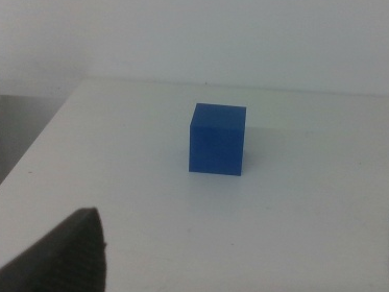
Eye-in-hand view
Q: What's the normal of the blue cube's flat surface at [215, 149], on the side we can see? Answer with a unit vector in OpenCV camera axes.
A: (-0.15, 0.56, -0.81)
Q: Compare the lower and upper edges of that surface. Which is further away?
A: the lower edge
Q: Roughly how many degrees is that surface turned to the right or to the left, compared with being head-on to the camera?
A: 8 degrees to the left
